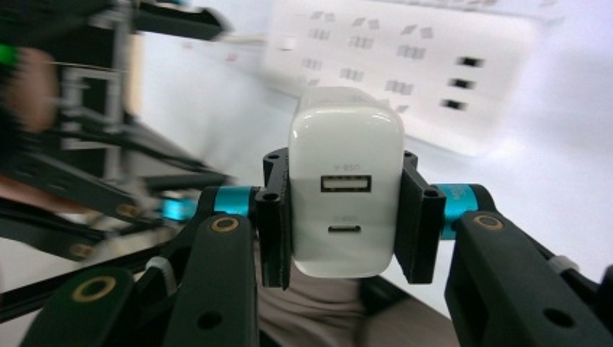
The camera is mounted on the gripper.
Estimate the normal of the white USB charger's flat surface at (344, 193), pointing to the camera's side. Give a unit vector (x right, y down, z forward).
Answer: [-0.01, 0.33, -0.94]
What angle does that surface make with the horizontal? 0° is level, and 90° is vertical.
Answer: 38 degrees
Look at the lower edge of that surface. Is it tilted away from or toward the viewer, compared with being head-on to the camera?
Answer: Away
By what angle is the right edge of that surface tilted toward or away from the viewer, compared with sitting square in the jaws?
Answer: Toward by 1 degree
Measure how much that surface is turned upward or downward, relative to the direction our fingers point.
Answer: Down by 1 degree
